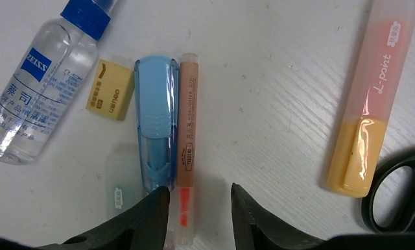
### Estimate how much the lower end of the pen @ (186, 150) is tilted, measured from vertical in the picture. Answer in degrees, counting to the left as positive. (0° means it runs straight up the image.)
2

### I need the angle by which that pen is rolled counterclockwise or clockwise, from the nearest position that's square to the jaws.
CW by 4°

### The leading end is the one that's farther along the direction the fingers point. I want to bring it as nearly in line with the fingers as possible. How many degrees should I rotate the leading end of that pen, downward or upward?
turn it down by 46°

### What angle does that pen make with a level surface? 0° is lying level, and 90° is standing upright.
1°

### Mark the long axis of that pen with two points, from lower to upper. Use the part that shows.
(184, 245) and (189, 53)

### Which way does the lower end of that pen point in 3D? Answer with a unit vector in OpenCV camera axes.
(-0.04, 1.00, -0.02)

